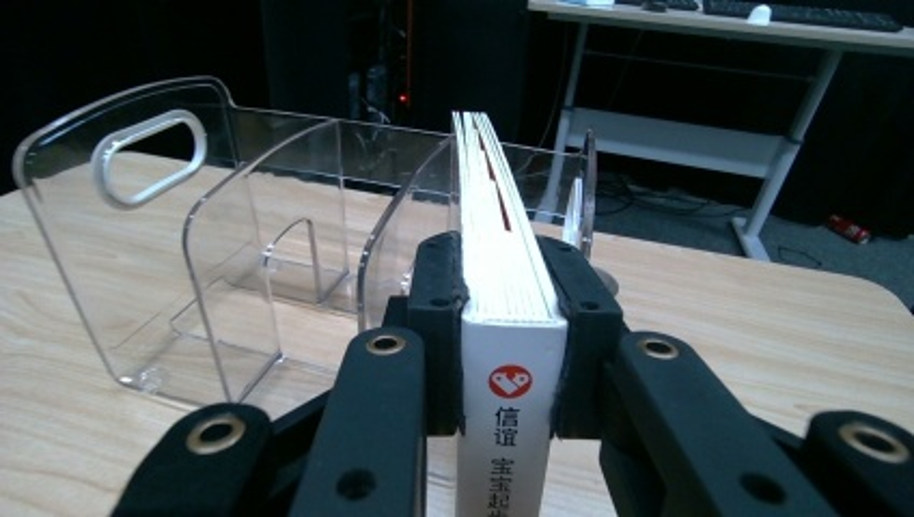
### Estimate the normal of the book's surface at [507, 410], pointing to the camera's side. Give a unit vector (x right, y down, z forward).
[0.02, 0.42, -0.91]

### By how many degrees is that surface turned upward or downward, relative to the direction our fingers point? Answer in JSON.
{"direction": "down", "degrees": 7}

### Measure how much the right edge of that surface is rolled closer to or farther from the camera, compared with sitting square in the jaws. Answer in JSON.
{"direction": "farther", "degrees": 1}

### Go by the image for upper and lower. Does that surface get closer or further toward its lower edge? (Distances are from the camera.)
further

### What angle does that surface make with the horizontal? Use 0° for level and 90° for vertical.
81°

